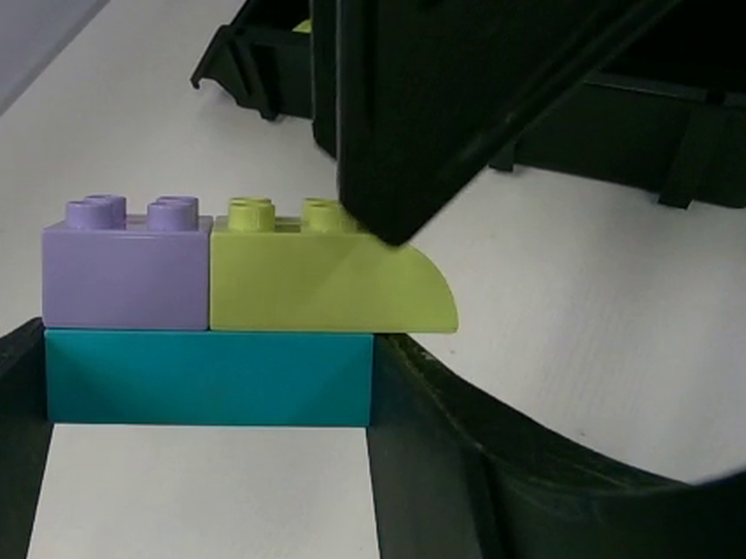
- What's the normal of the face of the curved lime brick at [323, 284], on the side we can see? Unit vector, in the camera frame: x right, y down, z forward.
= [0.19, 0.16, -0.97]
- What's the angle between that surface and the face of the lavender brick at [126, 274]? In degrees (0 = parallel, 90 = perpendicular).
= 2°
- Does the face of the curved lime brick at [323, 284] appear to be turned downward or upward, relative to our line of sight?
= Down
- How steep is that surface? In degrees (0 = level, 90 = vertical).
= 44°
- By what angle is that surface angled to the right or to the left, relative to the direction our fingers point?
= 0°
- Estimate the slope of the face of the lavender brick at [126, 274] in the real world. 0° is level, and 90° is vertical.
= 46°
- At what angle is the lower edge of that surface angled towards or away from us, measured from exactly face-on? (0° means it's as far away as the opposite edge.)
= 11° away
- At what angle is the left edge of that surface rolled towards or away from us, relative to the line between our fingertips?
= 1° away
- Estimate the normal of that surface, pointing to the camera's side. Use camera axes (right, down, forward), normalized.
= [0.18, 0.20, -0.96]
